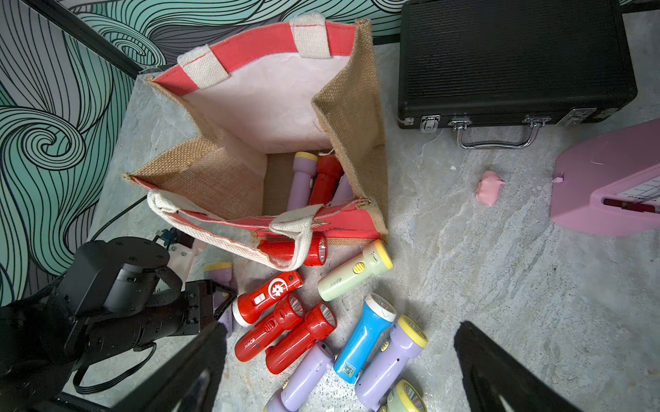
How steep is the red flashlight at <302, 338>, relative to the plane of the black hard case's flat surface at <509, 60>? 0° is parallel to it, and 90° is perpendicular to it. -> 6°
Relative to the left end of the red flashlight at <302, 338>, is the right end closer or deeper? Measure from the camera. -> Closer
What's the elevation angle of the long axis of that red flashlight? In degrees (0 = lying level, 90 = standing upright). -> 5°
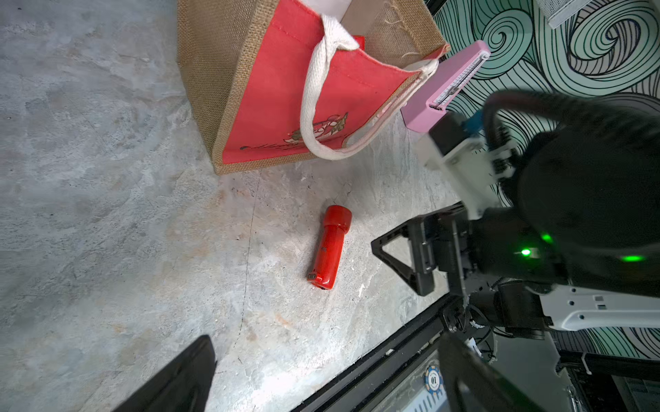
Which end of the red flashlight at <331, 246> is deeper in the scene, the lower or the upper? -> The upper end
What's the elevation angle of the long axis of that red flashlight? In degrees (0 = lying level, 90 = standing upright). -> 2°
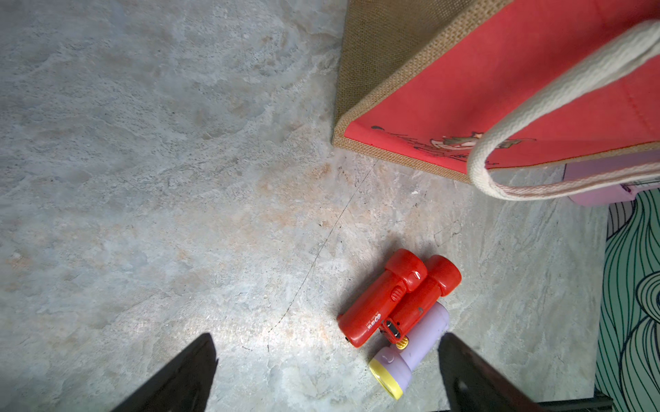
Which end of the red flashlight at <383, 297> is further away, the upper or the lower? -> The upper end
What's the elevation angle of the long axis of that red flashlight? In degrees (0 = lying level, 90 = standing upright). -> 3°
